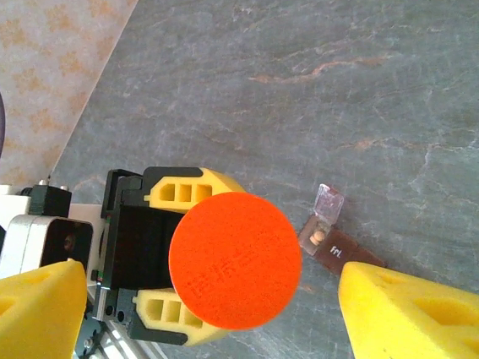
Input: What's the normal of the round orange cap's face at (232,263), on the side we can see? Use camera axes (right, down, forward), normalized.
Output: (0.08, -0.24, -0.97)
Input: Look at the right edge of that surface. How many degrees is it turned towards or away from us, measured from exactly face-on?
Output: 4° away
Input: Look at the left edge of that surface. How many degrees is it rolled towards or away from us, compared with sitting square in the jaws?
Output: 0°
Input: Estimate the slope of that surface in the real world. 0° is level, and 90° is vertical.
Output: 35°
